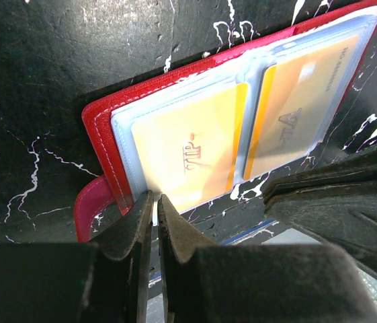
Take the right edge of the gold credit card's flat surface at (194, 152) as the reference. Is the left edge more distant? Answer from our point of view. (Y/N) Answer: N
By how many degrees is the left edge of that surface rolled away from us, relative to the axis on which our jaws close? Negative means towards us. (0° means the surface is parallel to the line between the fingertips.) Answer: -25
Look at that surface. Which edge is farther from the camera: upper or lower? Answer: Lower
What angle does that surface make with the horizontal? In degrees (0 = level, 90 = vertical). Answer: 2°
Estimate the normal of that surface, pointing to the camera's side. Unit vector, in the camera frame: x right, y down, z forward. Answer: (0.49, 0.65, -0.59)
